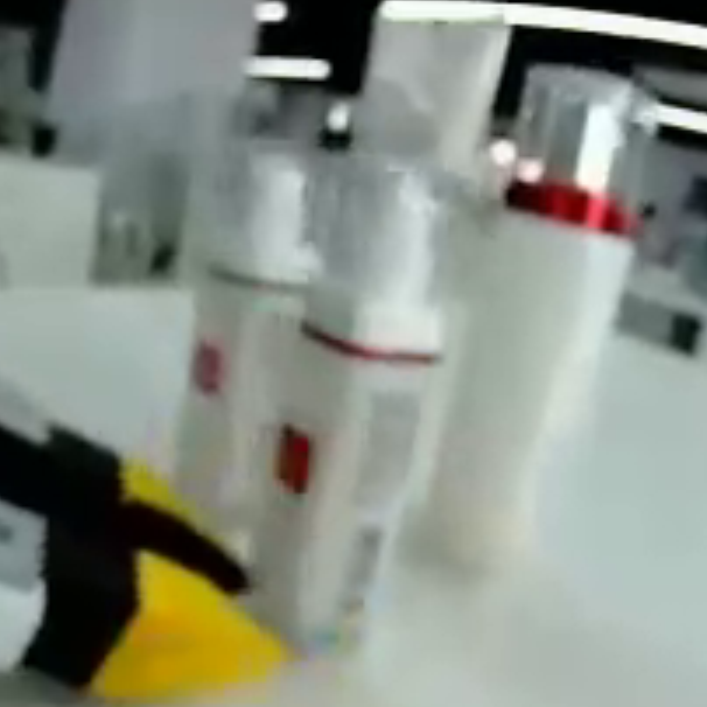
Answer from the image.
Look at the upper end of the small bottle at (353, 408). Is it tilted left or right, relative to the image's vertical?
right
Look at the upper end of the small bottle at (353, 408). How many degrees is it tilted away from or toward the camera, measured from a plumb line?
6° away from the camera
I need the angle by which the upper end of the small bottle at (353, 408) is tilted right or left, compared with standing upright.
2° left
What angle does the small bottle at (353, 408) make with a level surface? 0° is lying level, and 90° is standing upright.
84°
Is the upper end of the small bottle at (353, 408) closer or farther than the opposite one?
closer
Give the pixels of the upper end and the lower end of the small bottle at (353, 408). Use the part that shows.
(395, 165) and (308, 650)
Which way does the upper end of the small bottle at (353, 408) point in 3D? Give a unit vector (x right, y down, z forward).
[0.17, -0.98, -0.14]
